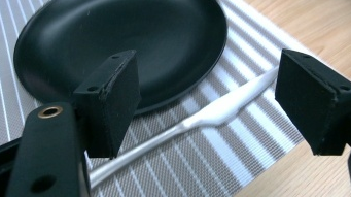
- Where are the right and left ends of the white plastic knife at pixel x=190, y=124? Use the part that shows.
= x=282, y=74 and x=87, y=179
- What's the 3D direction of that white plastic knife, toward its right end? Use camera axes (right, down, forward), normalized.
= (0.89, -0.43, 0.15)
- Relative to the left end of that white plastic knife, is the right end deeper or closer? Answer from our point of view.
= Deeper
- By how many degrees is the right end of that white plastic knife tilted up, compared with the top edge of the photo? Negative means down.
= 28
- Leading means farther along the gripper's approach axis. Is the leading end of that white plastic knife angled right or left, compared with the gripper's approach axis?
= Right
